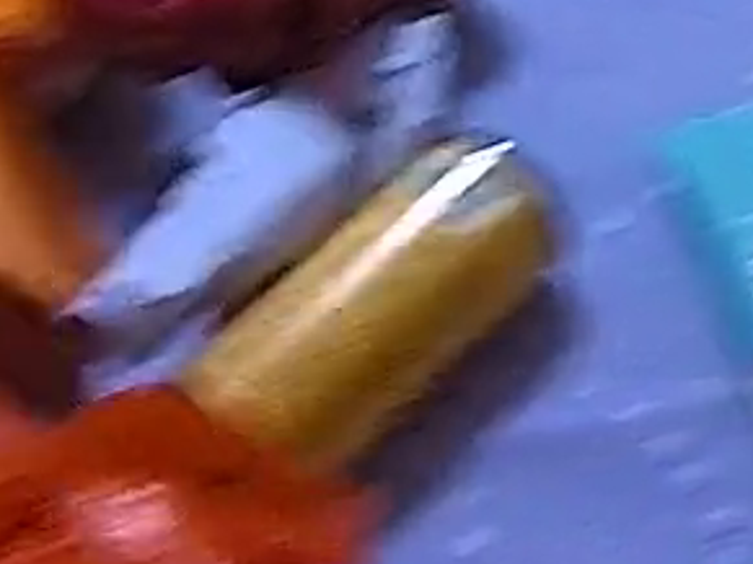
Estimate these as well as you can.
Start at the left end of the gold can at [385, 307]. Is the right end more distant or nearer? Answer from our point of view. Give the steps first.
Ends: right [528, 163]; left [241, 449]
Axis, left to right (right, down, forward): x=0.68, y=-0.69, z=0.25
Result: More distant
